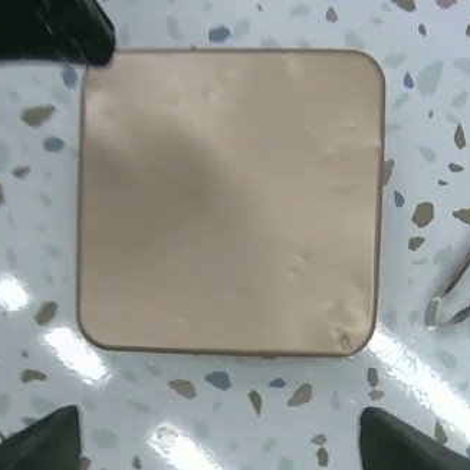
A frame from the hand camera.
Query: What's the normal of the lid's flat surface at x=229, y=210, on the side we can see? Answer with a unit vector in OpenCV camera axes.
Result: x=-0.04, y=-0.15, z=-0.99
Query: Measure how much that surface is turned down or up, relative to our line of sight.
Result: 11 deg up
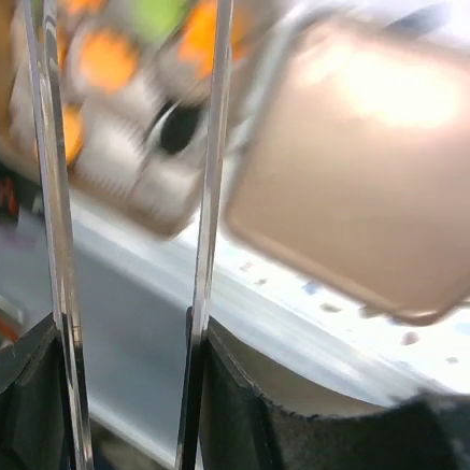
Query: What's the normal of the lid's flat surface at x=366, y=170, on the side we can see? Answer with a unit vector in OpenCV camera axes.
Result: x=-0.33, y=0.59, z=-0.74
